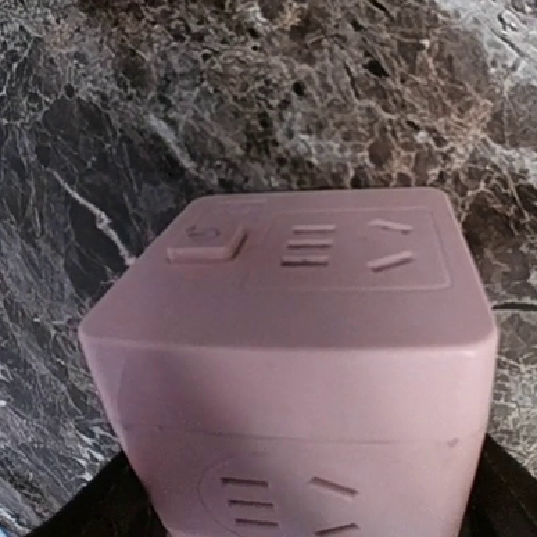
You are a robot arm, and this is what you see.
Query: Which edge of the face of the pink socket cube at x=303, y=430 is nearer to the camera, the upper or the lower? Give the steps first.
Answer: Normal (right, down, forward): [-0.16, 0.44, -0.88]
Result: upper
